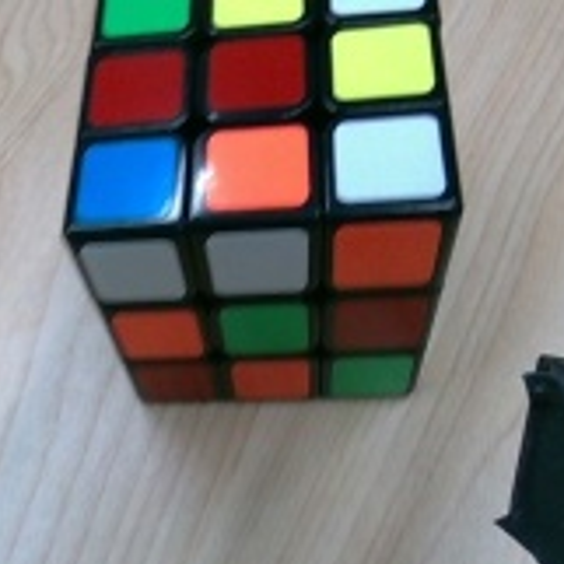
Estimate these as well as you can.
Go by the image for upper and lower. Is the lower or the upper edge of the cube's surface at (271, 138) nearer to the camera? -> the lower edge
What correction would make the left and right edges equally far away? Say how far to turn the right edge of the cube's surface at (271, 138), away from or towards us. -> turn it 3 degrees away from us
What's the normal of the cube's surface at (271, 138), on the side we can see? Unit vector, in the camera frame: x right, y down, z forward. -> (-0.02, -0.52, -0.86)
